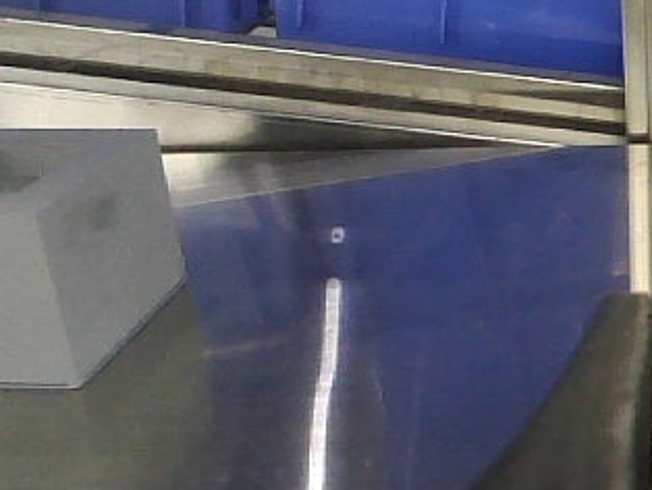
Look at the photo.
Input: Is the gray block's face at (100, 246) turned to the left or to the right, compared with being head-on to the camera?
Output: to the right
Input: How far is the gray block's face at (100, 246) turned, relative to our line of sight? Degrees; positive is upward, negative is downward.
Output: 1
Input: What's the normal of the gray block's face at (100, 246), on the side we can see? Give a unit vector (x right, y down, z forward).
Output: (0.93, -0.02, -0.37)
